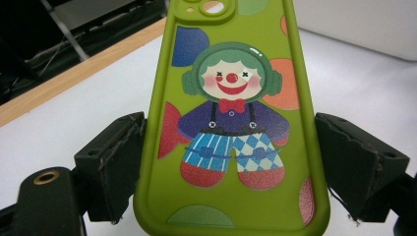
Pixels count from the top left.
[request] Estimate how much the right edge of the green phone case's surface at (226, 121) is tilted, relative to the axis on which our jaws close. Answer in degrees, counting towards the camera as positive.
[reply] 2
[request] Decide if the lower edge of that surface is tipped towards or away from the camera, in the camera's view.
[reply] Towards the camera
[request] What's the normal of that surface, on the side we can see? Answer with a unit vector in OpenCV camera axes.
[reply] (-0.03, -0.42, -0.91)
